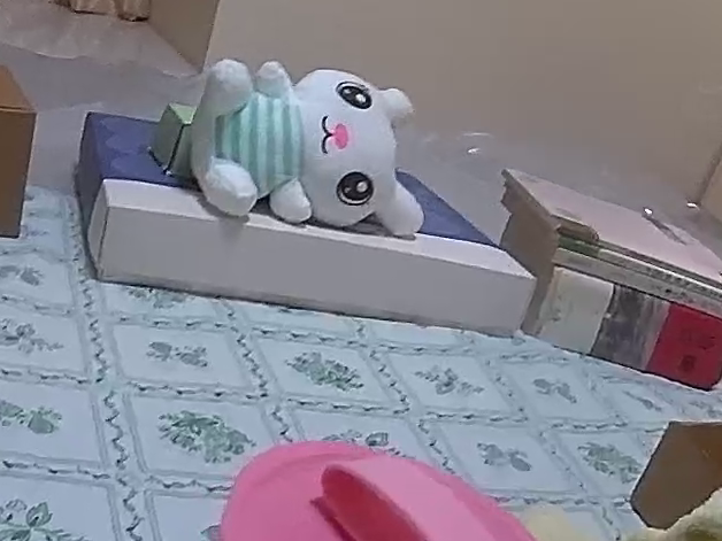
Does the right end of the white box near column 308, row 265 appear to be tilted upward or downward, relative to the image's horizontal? Down
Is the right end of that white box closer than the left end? No
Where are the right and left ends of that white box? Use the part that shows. column 530, row 306 and column 85, row 233
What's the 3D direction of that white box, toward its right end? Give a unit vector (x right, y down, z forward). [0.90, 0.15, 0.41]
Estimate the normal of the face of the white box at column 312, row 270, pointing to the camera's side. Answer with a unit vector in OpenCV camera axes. [0.36, 0.29, -0.89]
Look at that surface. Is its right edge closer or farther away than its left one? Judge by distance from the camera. Farther away
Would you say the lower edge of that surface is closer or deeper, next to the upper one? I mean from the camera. Deeper
